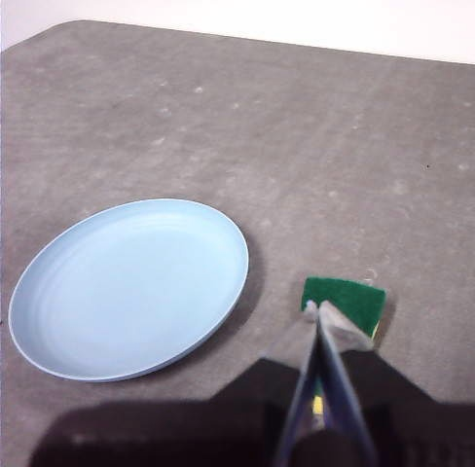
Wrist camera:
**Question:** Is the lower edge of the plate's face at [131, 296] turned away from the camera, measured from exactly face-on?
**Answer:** No.

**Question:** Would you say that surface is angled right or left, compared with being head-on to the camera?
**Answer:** Left.

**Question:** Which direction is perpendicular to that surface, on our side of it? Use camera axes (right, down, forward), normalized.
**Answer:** (-0.13, -0.69, -0.71)

